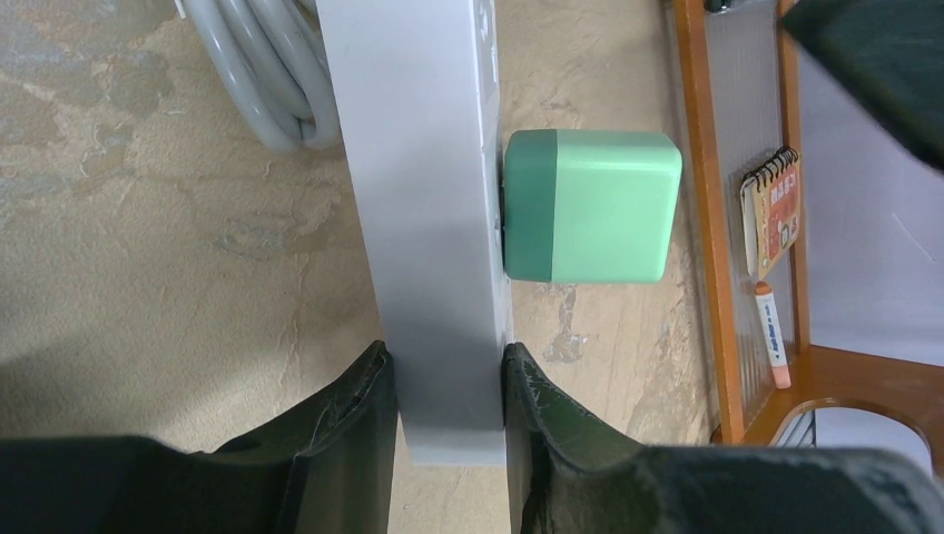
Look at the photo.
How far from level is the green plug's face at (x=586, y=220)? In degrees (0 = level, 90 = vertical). 50 degrees
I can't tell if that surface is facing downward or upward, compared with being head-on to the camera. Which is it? Down
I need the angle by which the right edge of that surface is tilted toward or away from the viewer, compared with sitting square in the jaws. Toward by 6 degrees
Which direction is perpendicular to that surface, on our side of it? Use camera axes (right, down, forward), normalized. x=-0.11, y=0.45, z=-0.89
